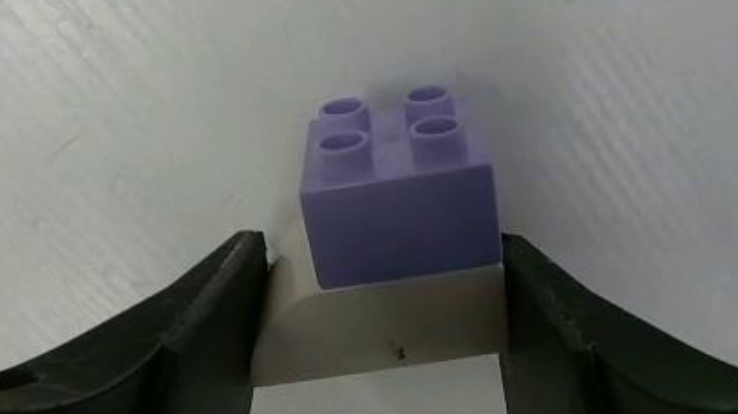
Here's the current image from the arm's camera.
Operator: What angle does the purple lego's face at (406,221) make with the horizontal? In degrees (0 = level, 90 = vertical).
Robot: 8°.
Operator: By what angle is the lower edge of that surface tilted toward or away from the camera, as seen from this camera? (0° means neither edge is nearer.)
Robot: 30° away.
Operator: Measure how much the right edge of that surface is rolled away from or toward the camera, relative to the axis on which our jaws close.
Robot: 3° away.
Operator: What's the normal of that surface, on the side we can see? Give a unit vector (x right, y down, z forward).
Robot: [0.02, 0.48, -0.88]
